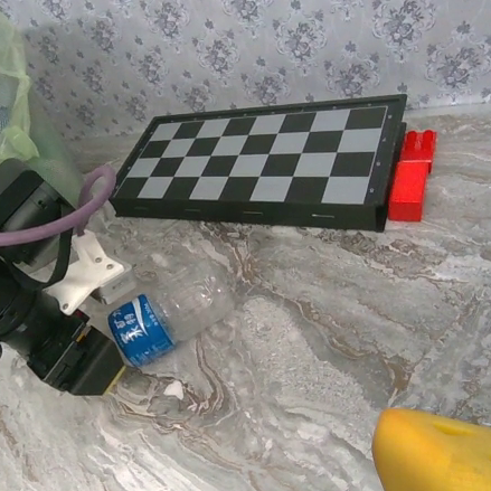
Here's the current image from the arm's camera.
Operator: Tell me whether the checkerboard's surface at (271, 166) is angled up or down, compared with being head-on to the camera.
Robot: up
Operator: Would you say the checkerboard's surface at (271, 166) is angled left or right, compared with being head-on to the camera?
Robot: left
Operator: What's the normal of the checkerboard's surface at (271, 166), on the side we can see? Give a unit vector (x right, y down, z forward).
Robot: (-0.23, -0.64, -0.73)
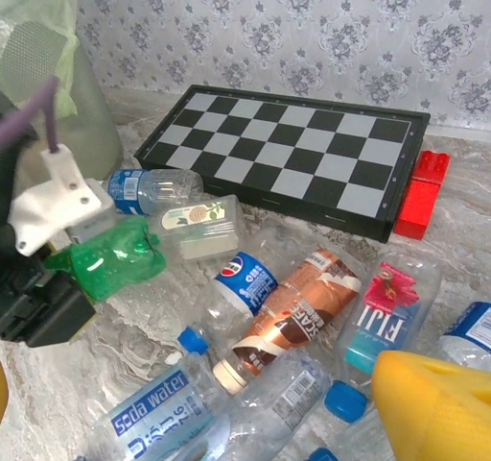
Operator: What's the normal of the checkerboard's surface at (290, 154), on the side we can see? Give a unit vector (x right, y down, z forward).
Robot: (-0.12, -0.58, -0.81)
